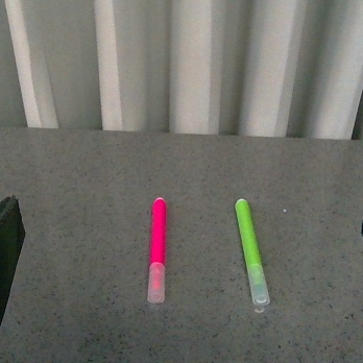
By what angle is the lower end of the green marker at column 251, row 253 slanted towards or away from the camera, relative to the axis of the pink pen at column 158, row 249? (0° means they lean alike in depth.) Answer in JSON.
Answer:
{"direction": "none", "degrees": 0}
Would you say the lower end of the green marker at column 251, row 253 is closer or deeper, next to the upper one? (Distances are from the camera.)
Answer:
Closer
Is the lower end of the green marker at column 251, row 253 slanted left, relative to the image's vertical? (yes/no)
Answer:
No
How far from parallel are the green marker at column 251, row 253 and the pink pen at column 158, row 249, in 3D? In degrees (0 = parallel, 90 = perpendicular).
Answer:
2°
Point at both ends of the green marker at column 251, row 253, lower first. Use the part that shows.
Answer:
column 264, row 311 and column 240, row 199
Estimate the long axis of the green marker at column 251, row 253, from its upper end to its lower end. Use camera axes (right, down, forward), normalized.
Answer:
(0.03, 0.66, -0.75)
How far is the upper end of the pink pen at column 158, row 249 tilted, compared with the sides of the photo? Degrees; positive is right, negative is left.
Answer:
3
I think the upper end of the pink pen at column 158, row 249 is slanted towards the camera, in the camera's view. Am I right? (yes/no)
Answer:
No
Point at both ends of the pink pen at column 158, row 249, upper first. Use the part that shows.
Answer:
column 160, row 198 and column 155, row 303
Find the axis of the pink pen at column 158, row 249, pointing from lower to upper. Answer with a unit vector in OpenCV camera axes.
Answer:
(0.00, -0.67, 0.75)
